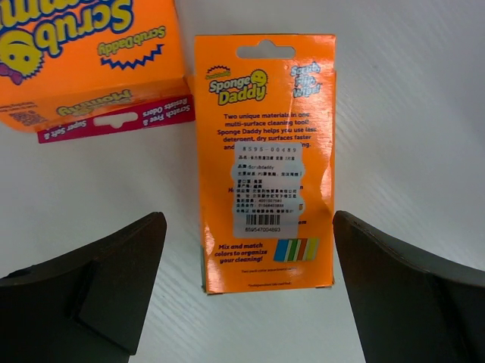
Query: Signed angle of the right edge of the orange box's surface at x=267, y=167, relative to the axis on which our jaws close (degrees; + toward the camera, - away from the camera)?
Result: -5
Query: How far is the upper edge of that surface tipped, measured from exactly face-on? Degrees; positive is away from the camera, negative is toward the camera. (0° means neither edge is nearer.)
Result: -6
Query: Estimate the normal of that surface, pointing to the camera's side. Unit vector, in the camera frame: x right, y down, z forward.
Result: x=0.06, y=0.15, z=-0.99
